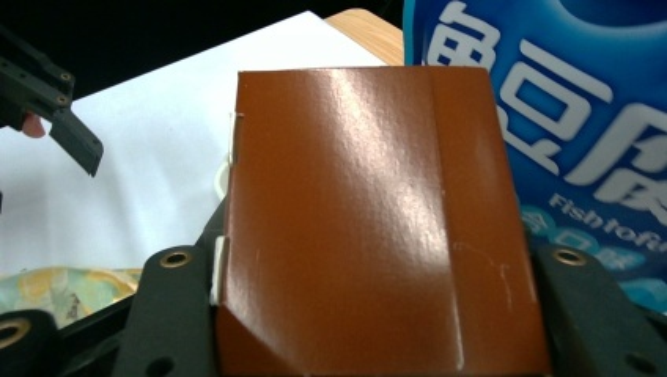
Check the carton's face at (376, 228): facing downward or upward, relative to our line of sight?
Up.
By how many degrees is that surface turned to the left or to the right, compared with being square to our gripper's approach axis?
1° left.
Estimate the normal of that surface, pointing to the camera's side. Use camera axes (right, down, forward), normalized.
x=0.00, y=-0.38, z=-0.92
